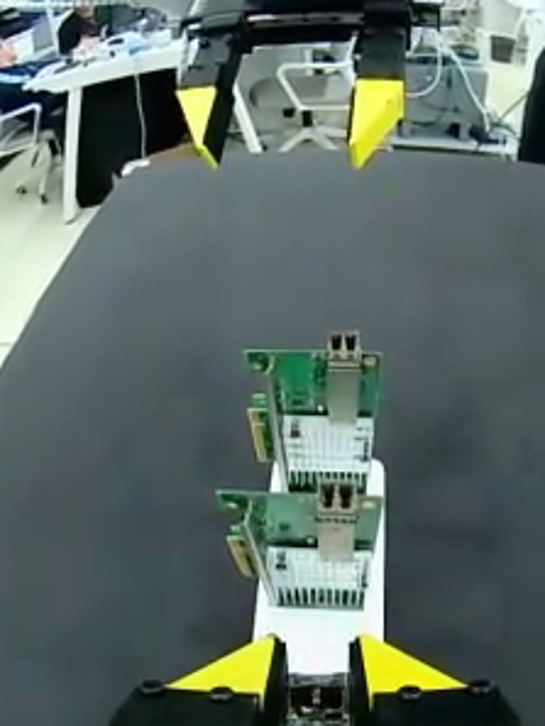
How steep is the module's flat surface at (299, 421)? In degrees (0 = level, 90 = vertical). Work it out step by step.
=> Normal (right, down, forward): (-0.13, 0.69, -0.71)
Up: (-0.14, -0.69, -0.72)
Result: 87°
